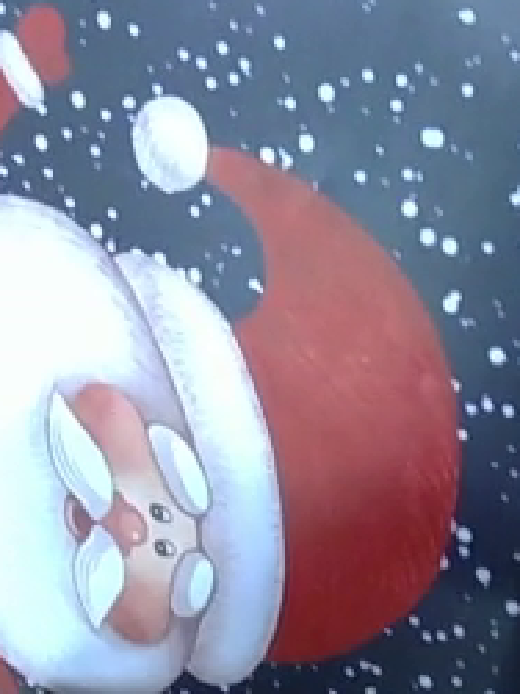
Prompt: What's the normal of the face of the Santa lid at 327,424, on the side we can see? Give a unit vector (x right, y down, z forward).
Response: x=-0.51, y=0.20, z=-0.84

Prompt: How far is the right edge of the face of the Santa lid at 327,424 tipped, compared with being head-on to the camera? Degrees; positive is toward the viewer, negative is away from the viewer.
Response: 28

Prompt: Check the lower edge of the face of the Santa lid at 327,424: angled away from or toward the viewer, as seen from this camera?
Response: Away.

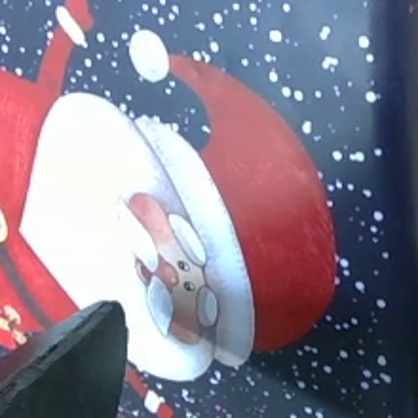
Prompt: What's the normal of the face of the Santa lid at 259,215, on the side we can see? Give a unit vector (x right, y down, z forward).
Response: x=-0.64, y=0.38, z=-0.67

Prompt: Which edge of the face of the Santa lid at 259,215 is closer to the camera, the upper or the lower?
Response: Upper.

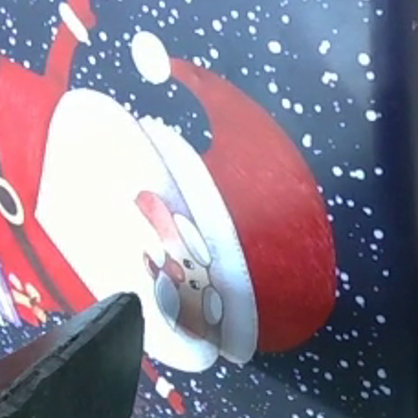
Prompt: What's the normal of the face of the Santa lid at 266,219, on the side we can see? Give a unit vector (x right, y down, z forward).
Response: x=-0.73, y=0.39, z=-0.56

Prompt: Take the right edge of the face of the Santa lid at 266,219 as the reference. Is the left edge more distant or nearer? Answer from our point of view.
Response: More distant.

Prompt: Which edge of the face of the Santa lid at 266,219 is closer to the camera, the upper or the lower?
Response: Upper.

